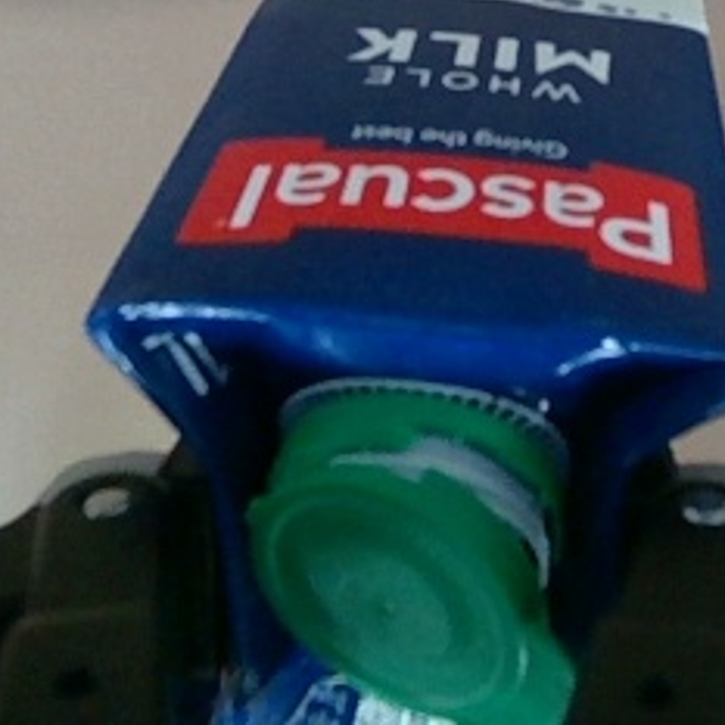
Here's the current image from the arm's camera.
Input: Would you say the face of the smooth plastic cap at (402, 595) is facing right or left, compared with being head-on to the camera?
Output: left
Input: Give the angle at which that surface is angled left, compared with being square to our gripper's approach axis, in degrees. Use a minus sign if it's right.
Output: 17
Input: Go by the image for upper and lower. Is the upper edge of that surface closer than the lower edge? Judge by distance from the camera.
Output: yep
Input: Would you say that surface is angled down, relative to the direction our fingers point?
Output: yep
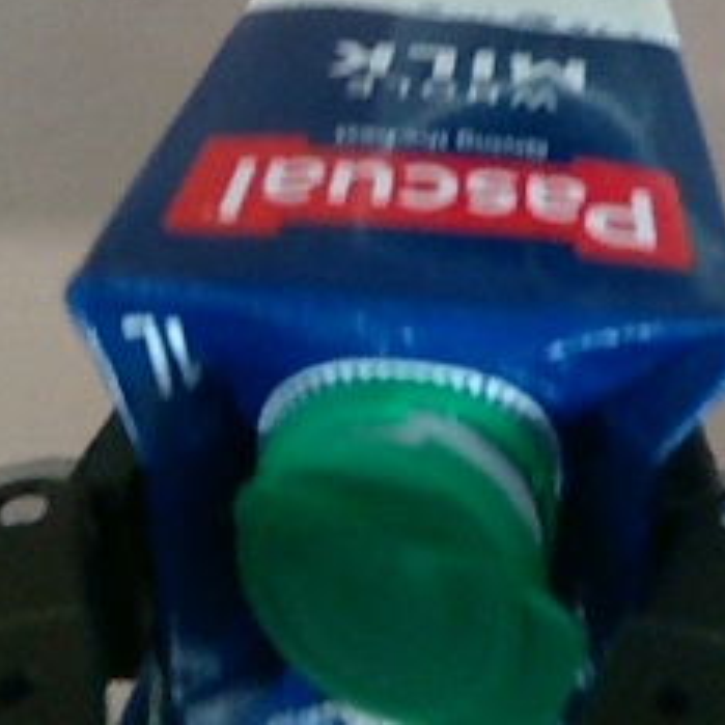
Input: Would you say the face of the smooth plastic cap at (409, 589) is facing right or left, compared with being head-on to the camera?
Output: left
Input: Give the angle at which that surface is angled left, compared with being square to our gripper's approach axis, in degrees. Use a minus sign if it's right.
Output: 9
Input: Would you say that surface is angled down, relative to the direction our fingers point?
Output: yep
